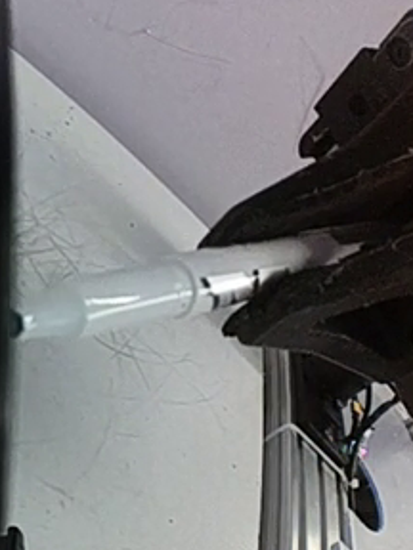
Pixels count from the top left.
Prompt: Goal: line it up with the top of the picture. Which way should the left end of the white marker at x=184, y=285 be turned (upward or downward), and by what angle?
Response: turn it 15° upward

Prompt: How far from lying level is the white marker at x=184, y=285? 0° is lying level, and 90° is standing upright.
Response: 26°

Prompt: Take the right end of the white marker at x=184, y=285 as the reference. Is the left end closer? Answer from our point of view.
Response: yes

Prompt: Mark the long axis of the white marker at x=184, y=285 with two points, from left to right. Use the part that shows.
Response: x=16, y=329 and x=352, y=239

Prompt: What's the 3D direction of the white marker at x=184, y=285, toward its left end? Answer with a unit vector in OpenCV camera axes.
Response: (-0.74, 0.19, -0.65)

